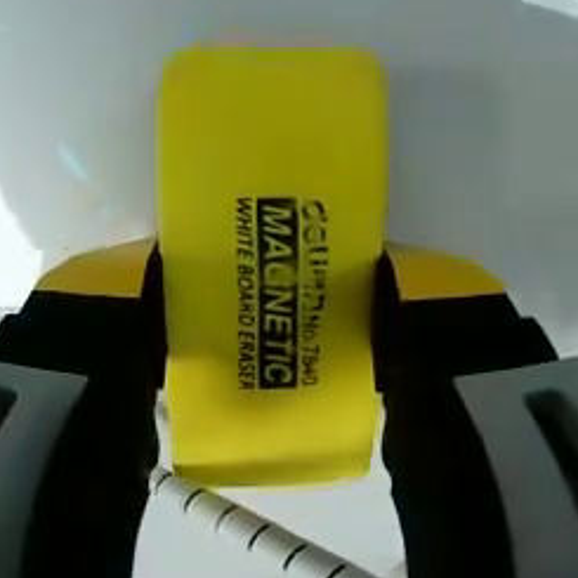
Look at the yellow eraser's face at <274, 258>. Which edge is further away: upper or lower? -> lower
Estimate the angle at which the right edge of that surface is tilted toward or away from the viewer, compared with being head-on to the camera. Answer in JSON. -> {"direction": "away", "degrees": 3}
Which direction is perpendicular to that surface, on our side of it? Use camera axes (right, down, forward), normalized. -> (0.08, 0.30, -0.95)
